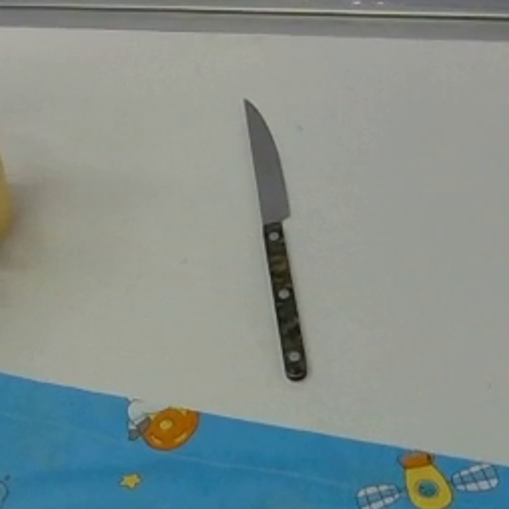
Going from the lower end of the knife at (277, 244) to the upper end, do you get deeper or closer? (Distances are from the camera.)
deeper
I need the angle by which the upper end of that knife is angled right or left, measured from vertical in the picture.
left by 8 degrees
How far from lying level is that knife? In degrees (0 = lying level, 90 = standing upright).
2 degrees
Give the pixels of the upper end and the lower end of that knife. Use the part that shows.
(257, 98) and (295, 380)
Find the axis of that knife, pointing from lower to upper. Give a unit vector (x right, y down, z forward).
(-0.10, -0.73, 0.68)
